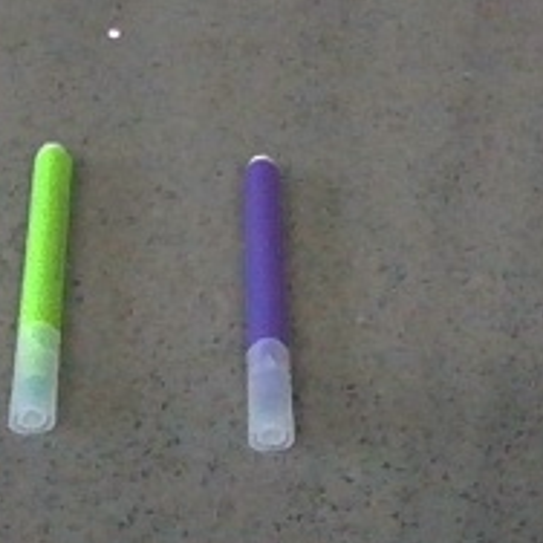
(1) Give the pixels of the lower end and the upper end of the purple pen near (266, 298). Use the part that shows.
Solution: (272, 449) and (260, 157)
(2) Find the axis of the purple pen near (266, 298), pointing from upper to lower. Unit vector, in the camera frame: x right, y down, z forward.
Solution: x=0.04, y=0.75, z=-0.66
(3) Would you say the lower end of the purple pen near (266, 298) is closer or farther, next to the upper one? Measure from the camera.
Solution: closer
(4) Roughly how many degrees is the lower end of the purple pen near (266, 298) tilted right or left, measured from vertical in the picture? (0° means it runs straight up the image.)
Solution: right by 2°
